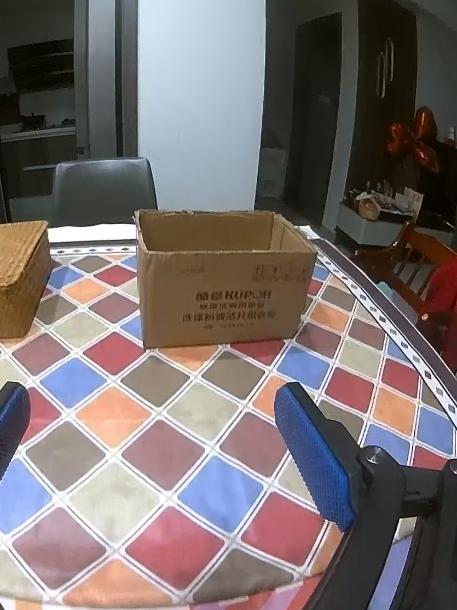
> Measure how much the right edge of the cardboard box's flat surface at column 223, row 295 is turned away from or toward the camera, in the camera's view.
away by 17 degrees
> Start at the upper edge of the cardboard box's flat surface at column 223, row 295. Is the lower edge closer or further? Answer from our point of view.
further
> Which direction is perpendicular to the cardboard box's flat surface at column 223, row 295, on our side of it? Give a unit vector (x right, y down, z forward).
[0.26, 0.59, -0.77]
